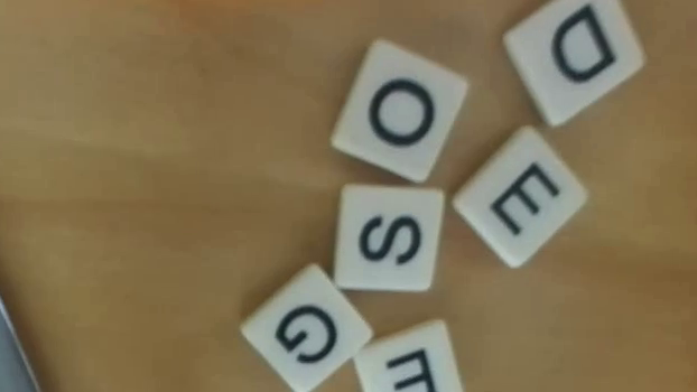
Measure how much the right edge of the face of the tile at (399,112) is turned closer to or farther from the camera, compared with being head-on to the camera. Farther by 17 degrees
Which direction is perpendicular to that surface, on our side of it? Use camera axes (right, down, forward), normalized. [0.24, 0.10, -0.97]
